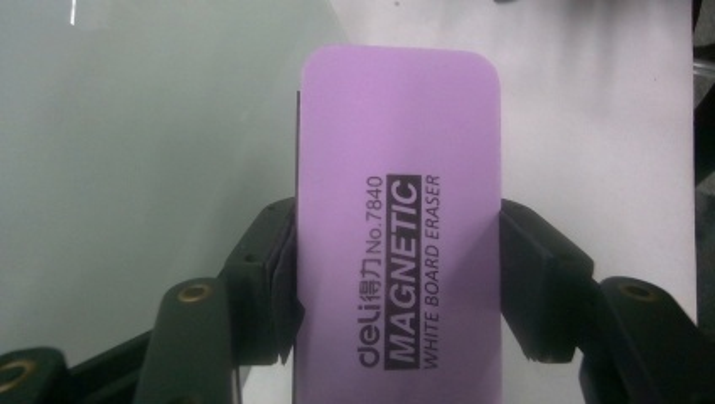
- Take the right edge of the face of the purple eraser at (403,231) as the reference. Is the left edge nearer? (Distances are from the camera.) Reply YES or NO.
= YES
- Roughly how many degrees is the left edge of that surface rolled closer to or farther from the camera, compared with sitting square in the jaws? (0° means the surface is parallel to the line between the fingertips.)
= Closer by 4°.
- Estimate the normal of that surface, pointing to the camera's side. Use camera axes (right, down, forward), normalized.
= (0.08, -0.06, -1.00)
